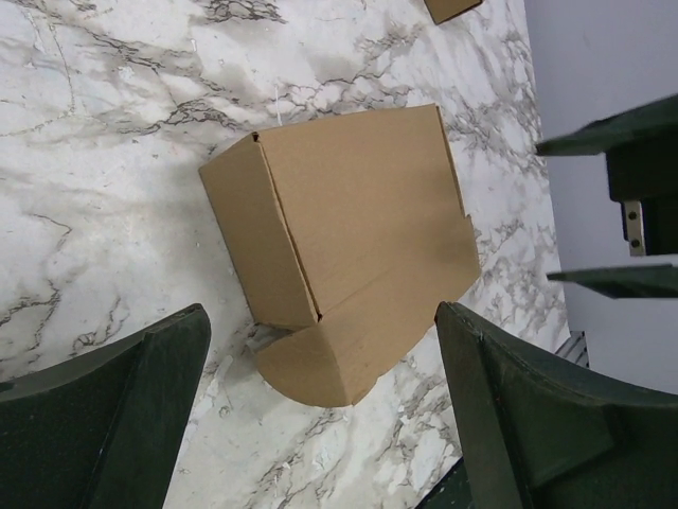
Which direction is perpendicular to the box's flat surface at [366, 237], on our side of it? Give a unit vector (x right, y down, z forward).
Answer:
[0.71, -0.10, -0.70]
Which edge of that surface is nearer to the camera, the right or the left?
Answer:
The left edge
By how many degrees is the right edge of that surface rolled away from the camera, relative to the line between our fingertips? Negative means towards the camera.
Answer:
45
